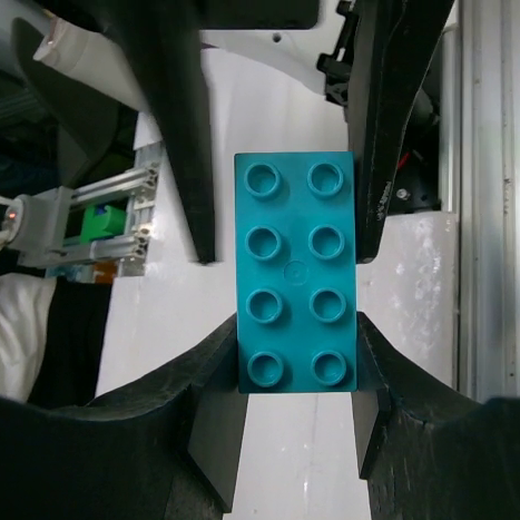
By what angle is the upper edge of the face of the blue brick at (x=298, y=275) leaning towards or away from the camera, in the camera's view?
0°
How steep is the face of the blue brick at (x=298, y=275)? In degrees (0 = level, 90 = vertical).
39°
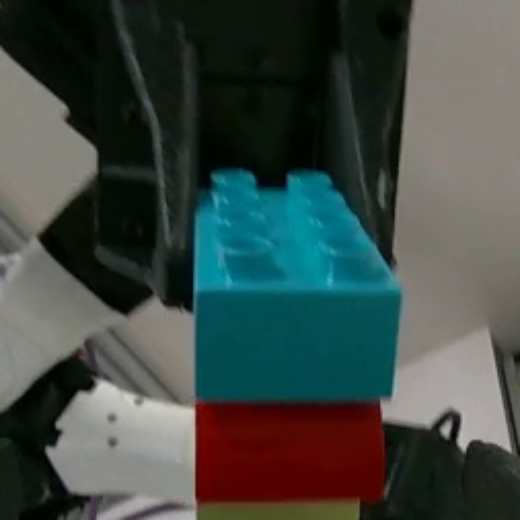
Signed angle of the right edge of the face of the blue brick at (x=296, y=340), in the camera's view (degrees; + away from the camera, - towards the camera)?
6
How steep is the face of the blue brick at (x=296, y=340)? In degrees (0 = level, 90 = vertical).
89°
